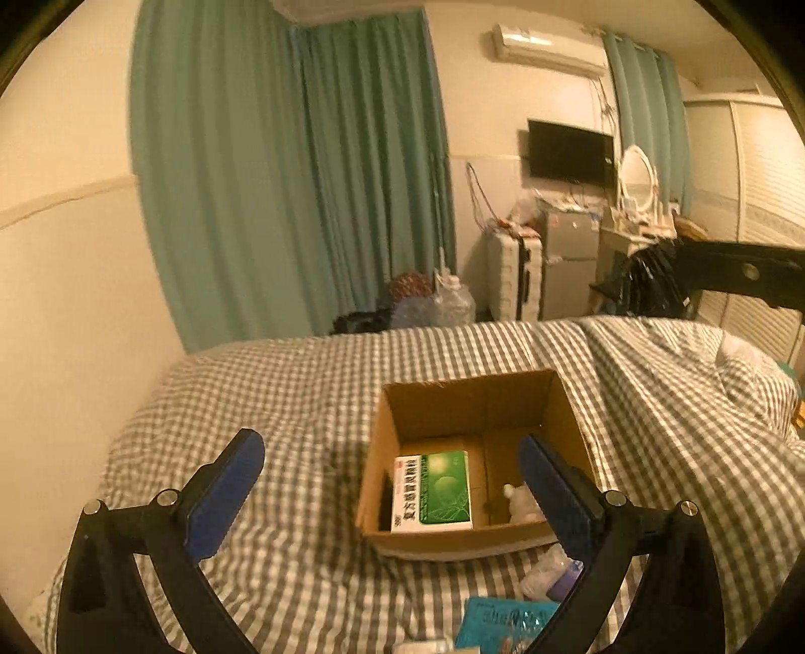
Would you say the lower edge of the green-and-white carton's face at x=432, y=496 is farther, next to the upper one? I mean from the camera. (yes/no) No
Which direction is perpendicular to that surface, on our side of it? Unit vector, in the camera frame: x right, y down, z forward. [-0.16, -0.82, -0.55]
